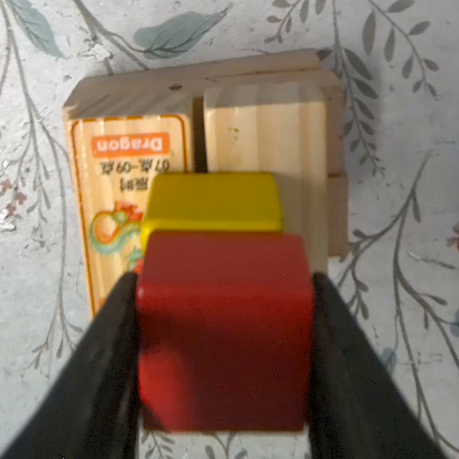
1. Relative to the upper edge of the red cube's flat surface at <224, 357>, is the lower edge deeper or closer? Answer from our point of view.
deeper
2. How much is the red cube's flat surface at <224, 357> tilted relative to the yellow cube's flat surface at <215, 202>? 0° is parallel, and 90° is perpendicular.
85°
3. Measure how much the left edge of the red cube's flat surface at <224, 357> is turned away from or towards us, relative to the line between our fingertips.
2° away from us
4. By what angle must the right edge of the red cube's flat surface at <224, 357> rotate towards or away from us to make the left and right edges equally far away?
turn it 2° away from us
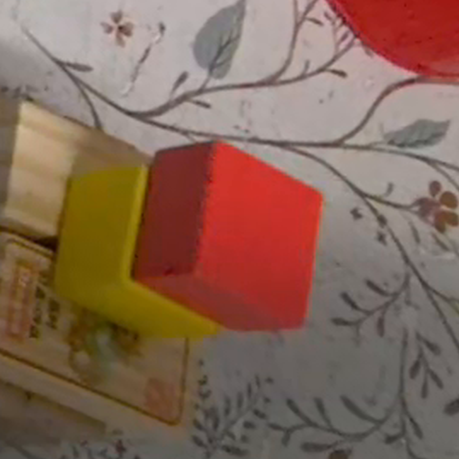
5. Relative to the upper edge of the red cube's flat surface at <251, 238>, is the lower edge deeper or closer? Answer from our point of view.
closer
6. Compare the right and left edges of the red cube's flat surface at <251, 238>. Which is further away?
the right edge
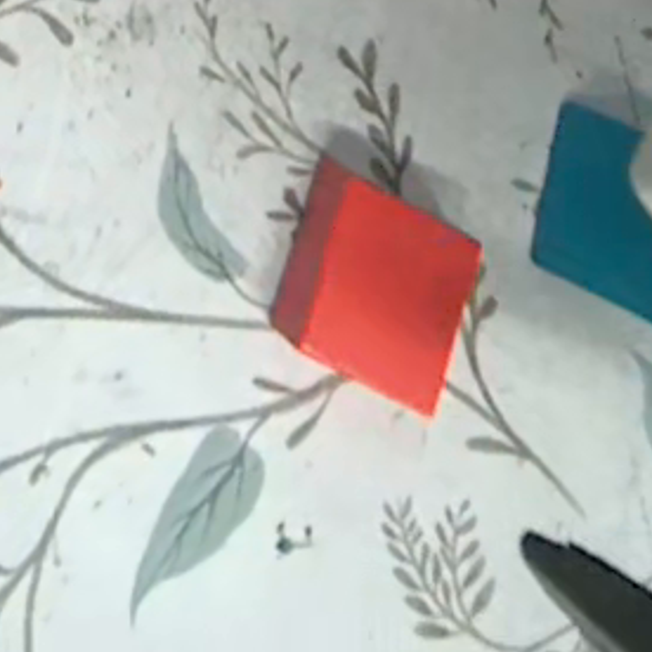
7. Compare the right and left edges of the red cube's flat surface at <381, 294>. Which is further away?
the right edge
